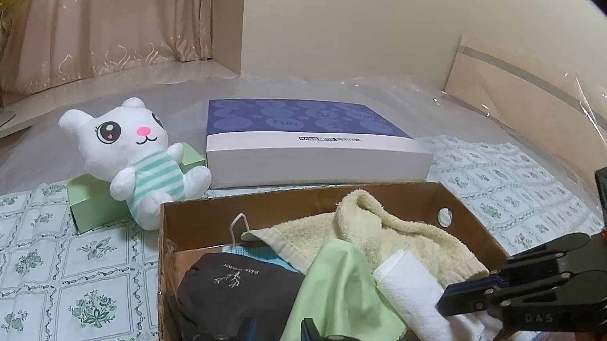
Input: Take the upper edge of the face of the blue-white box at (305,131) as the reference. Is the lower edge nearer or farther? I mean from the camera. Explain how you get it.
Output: Normal (right, down, forward): x=0.12, y=-0.88, z=-0.46
Result: Nearer.
